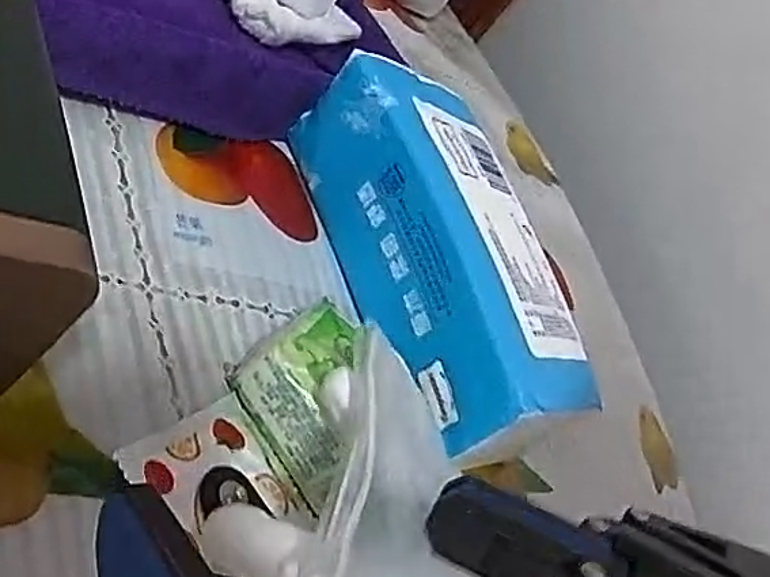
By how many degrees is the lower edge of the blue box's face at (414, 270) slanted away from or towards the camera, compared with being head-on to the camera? Towards by 3°
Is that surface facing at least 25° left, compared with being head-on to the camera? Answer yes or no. Yes
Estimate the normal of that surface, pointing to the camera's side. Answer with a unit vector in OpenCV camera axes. x=-0.63, y=-0.03, z=-0.77
